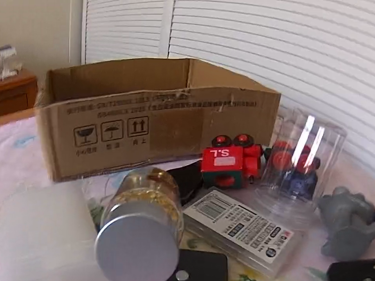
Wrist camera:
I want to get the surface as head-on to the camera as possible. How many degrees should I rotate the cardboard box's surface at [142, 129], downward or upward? Turn it upward by 22 degrees
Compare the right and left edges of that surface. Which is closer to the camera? The left edge
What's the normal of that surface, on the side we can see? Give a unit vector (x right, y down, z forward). x=0.41, y=0.41, z=-0.82
